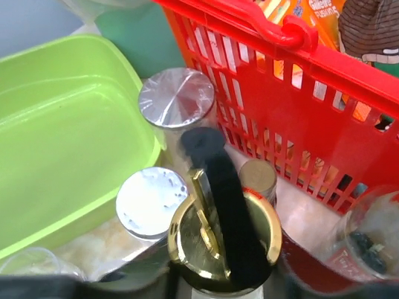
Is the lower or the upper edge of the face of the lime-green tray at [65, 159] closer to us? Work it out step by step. Normal (right, down, forward): (-0.17, -0.52, -0.84)
Result: lower
